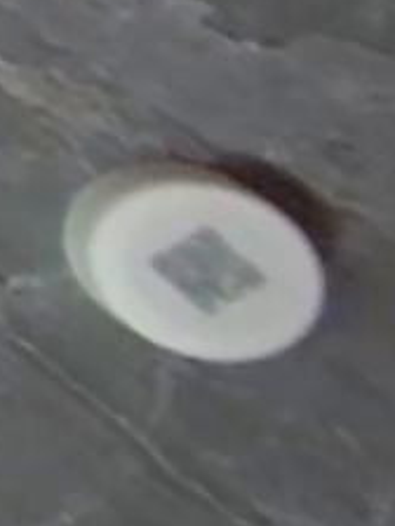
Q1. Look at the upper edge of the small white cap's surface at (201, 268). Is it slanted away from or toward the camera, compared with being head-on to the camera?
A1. toward

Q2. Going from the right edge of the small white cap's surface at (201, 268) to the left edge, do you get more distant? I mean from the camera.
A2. no

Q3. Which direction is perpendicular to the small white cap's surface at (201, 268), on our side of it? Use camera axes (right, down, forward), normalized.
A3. x=0.29, y=0.26, z=-0.92

